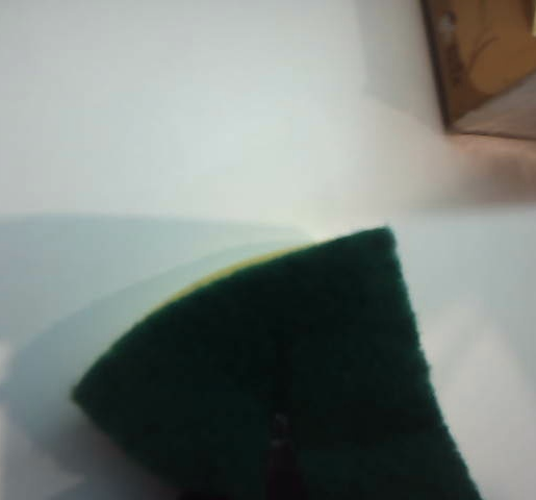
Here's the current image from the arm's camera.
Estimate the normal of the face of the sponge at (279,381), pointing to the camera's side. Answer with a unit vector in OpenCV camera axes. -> (0.19, -0.18, -0.97)
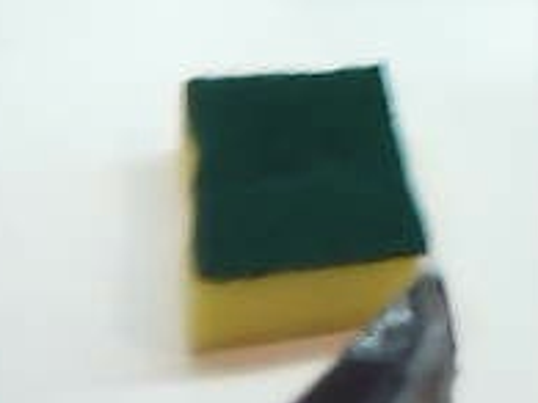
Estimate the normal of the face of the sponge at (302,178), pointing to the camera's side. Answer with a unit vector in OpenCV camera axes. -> (0.02, -0.76, -0.65)
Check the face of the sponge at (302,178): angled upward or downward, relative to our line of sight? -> up
